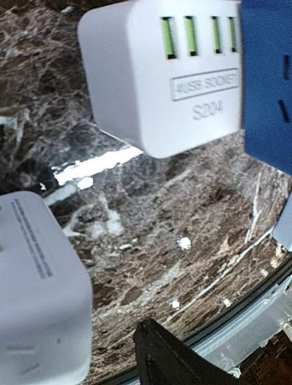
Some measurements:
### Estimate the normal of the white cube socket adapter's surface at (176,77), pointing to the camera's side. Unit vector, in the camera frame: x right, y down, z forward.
x=0.57, y=0.44, z=-0.70

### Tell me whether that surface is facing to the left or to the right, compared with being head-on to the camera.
to the right

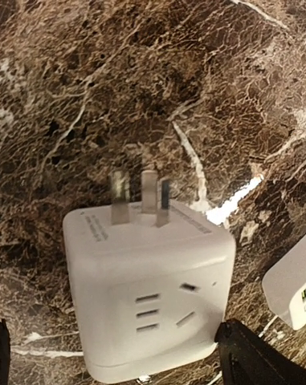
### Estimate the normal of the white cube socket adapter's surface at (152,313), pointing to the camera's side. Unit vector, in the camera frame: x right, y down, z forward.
x=0.35, y=0.25, z=-0.90

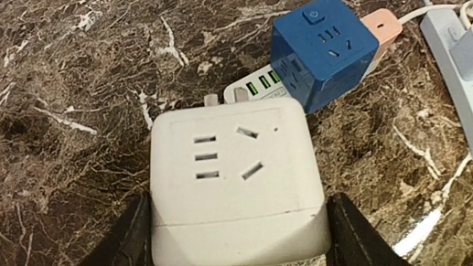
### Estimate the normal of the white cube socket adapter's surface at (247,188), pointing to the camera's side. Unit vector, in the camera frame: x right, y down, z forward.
x=-0.07, y=-0.42, z=-0.91

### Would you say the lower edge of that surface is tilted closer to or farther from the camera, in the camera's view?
closer to the camera

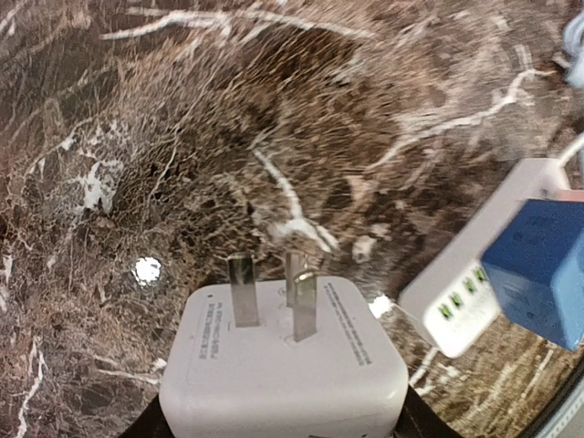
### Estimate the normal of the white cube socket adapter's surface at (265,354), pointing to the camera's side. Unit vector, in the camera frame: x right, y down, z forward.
x=-0.02, y=-0.94, z=-0.33

